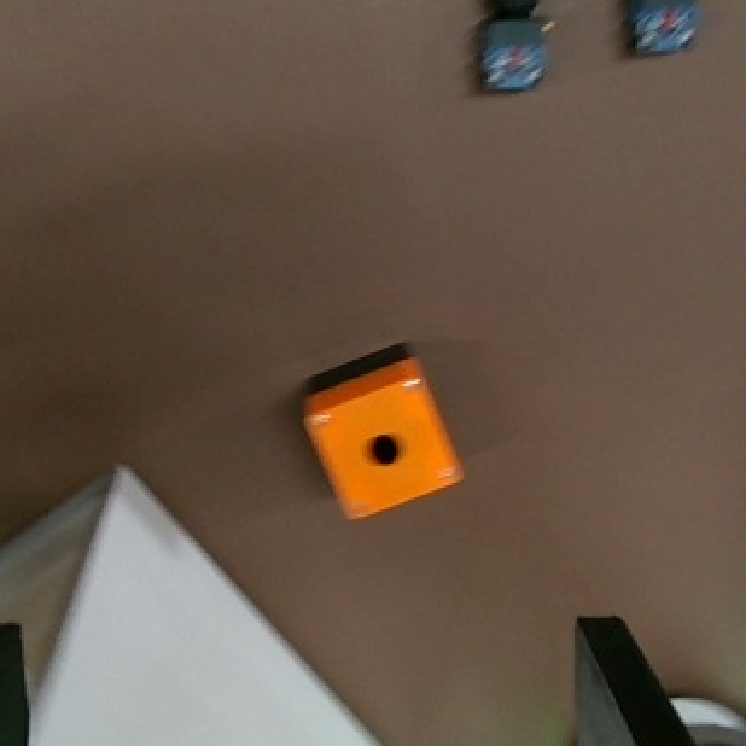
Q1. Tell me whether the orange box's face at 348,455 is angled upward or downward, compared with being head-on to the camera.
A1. Downward.

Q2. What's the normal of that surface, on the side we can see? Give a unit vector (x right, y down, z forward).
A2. [0.08, 0.37, -0.93]

